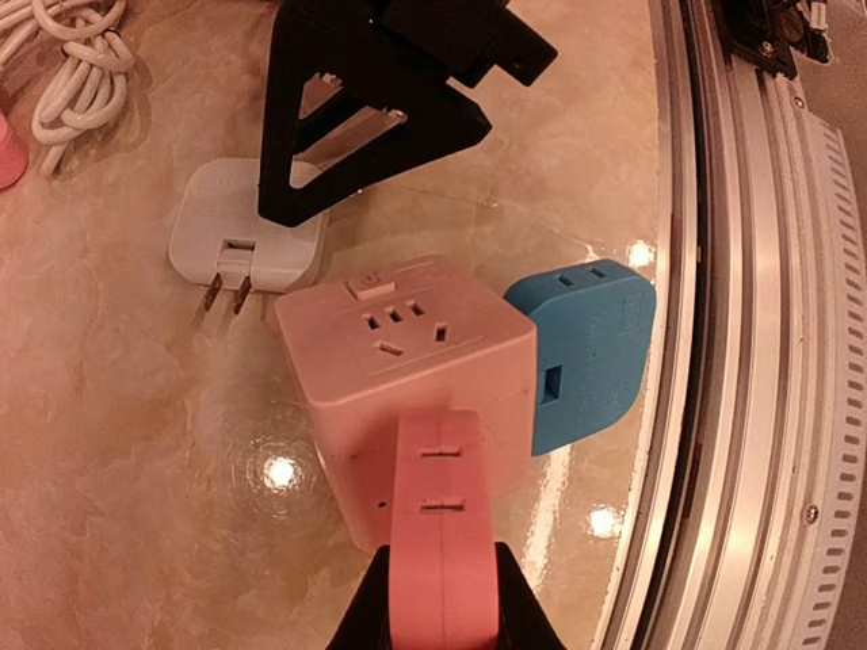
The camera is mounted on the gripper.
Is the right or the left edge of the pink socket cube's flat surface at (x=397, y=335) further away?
left
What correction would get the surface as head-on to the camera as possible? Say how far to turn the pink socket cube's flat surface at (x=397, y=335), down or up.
turn it 55 degrees down
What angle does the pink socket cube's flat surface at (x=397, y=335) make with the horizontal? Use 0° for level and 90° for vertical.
43 degrees
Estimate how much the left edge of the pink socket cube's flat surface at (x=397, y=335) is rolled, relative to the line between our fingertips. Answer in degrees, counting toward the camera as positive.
-3
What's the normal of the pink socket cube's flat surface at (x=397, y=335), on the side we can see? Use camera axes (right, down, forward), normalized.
[-0.07, -0.83, -0.56]
